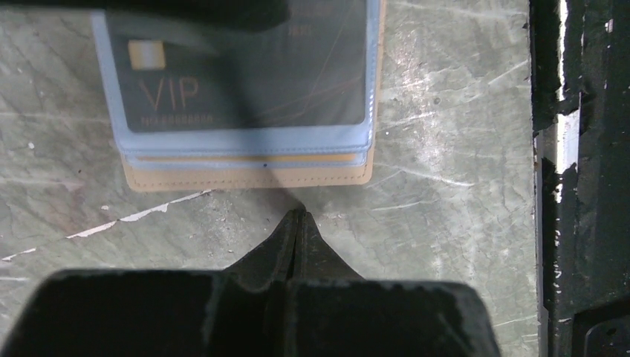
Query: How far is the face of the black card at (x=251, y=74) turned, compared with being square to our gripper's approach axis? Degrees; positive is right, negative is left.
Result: 3
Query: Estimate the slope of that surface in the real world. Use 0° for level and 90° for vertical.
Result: 3°.
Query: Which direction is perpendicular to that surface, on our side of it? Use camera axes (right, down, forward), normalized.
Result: x=0.05, y=0.36, z=-0.93
